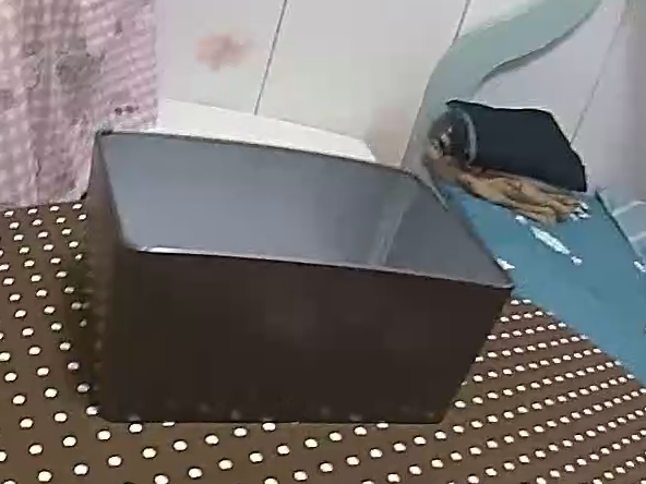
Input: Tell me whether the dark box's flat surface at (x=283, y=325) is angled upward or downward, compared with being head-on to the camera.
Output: Downward
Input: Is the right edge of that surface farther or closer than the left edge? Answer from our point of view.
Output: Farther
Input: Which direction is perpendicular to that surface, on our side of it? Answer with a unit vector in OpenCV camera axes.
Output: [0.33, 0.53, -0.78]
